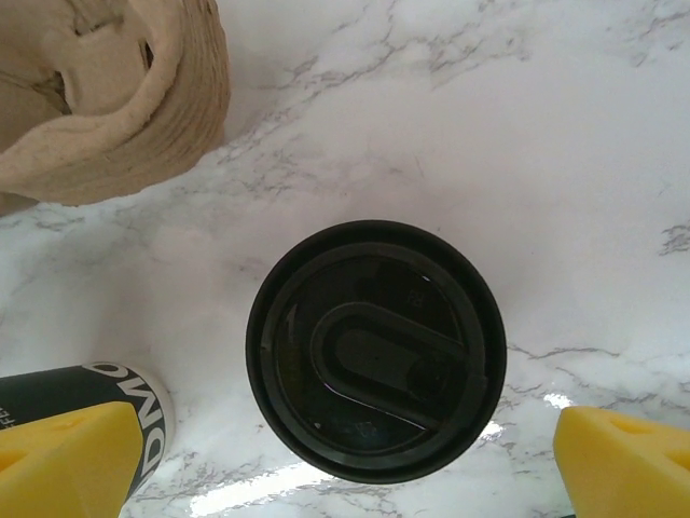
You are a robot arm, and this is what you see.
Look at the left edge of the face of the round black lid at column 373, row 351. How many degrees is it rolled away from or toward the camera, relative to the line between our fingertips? Away by 2°
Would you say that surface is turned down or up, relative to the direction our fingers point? Up
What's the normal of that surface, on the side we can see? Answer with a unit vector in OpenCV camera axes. [-0.05, -0.09, -1.00]
